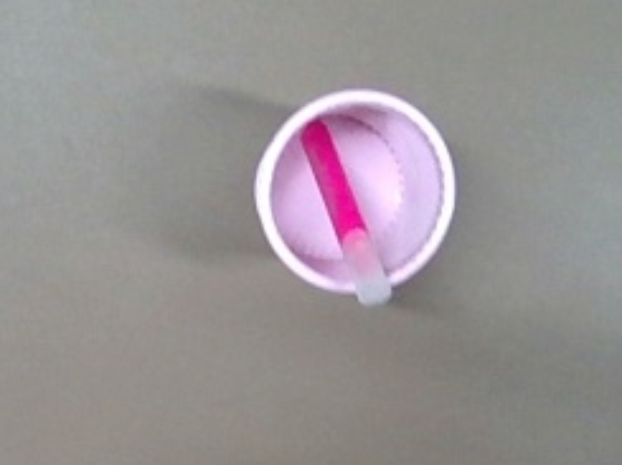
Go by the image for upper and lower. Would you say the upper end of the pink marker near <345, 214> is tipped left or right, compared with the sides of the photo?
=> Left
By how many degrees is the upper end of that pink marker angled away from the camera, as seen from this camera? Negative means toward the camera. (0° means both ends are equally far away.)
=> 43
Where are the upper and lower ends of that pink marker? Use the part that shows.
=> <309, 122> and <379, 304>
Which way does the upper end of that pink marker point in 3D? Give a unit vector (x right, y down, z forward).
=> (-0.26, -0.70, 0.67)
